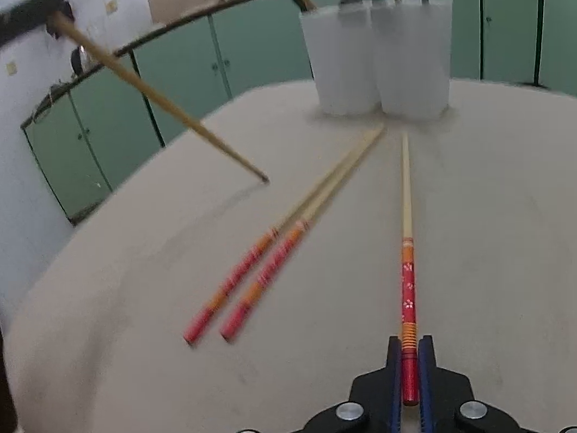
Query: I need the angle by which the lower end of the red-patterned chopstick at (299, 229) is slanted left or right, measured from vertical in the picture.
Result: 36° left
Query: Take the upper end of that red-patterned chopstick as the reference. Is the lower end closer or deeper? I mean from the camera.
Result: closer
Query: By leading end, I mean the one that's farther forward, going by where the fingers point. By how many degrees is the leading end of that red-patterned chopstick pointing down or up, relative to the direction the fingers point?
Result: 31° up
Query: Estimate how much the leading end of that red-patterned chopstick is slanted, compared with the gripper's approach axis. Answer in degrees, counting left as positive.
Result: -17
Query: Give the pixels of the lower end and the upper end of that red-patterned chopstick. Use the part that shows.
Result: (225, 339) and (382, 126)
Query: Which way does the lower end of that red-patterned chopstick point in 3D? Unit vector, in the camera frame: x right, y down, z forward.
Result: (-0.50, 0.60, -0.62)
